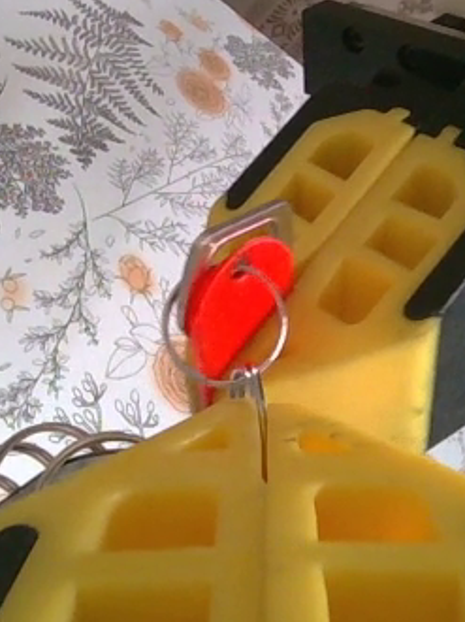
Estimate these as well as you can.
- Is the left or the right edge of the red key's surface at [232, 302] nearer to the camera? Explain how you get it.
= Normal (right, down, forward): x=0.65, y=0.39, z=-0.65
Result: left
